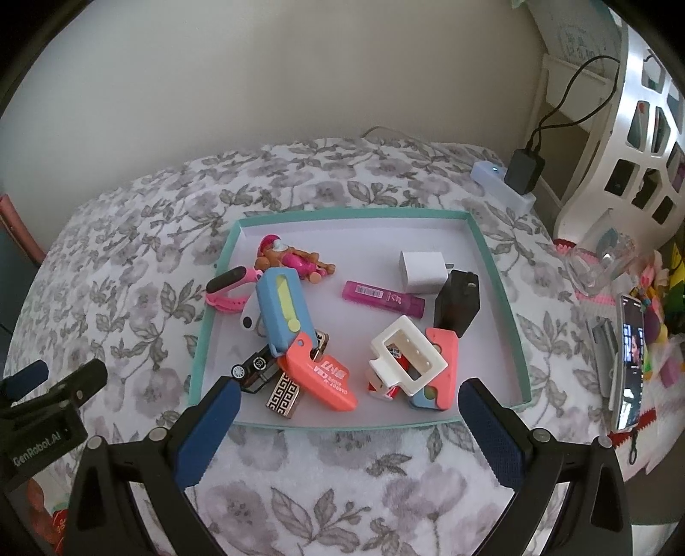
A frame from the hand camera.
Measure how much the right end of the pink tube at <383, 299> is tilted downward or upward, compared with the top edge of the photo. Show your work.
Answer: Ends: right <424, 310>; left <342, 288>
Result: 15 degrees down.
